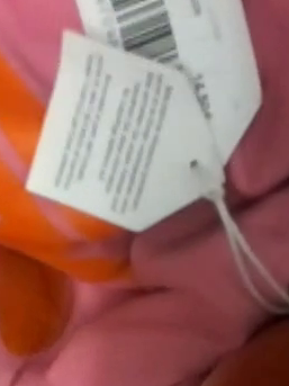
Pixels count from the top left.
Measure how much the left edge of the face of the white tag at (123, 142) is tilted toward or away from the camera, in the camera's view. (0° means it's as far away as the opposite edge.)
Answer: away by 9°
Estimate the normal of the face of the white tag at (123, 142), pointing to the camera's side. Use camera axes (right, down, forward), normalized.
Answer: x=-0.13, y=0.03, z=-0.99
